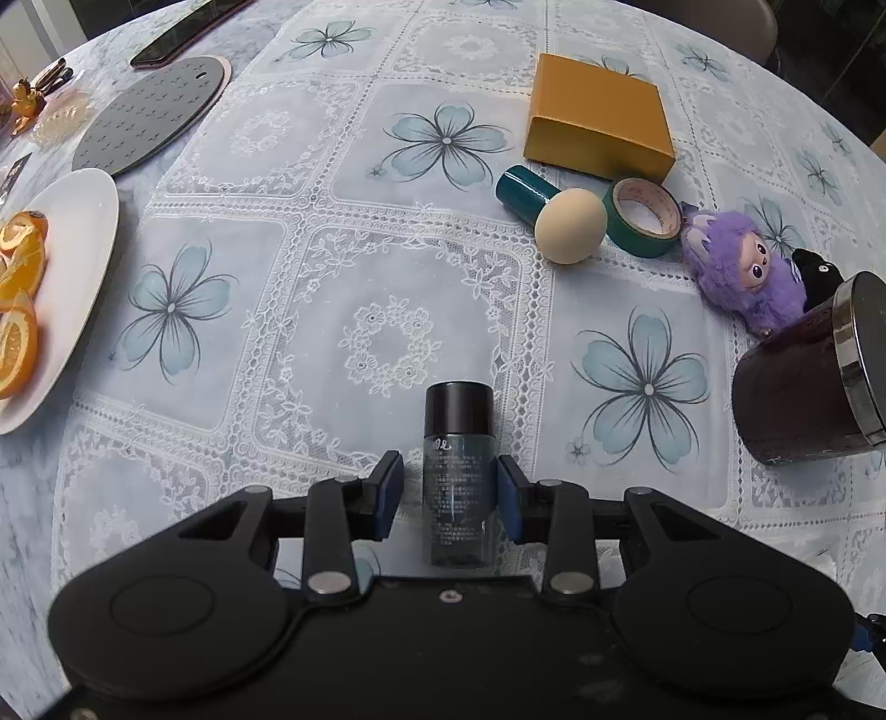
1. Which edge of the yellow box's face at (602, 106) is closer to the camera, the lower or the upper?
Lower.
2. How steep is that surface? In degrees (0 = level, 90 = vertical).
1°.
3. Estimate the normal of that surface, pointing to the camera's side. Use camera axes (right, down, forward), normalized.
(0.02, -0.30, -0.95)
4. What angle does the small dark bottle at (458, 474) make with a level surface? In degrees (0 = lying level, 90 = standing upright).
2°.
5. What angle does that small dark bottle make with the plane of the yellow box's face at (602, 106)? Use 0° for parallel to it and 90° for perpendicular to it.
2°.
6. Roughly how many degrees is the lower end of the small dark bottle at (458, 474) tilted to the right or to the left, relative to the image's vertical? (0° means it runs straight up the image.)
2° left.
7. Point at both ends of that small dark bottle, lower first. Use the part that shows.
(454, 567) and (461, 381)
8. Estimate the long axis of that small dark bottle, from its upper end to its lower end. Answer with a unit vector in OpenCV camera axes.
(-0.04, 0.94, -0.33)
